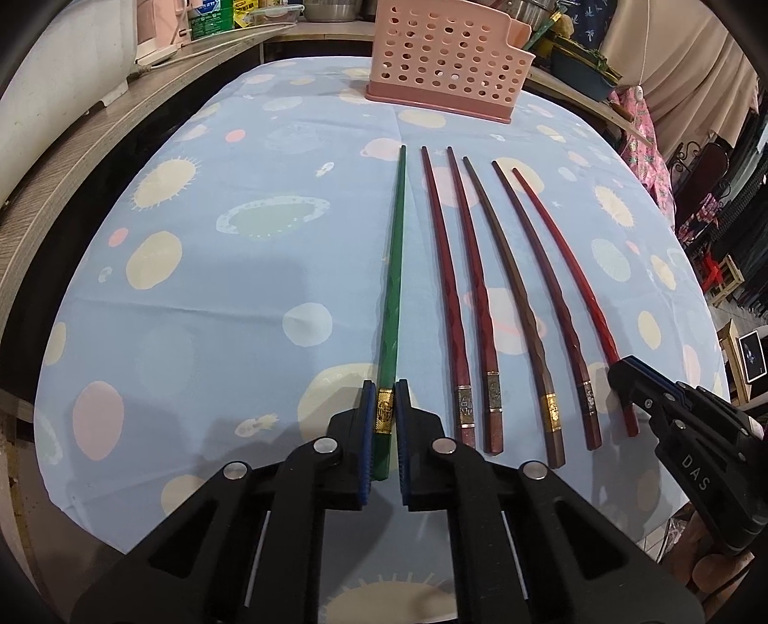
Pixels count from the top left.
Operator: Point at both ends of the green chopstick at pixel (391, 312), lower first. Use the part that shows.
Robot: (379, 480) and (402, 145)
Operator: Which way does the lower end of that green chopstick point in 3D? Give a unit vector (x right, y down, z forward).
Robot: (-0.07, 0.87, -0.48)
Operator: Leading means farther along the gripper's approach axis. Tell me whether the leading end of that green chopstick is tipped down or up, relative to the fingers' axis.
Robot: up
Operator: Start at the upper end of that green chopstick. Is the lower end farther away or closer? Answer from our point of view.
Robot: closer
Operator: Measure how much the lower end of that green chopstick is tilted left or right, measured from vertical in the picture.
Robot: left by 4°
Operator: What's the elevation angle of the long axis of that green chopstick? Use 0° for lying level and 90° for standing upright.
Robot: 1°
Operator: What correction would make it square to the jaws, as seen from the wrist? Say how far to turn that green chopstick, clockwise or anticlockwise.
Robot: turn it anticlockwise by 6°
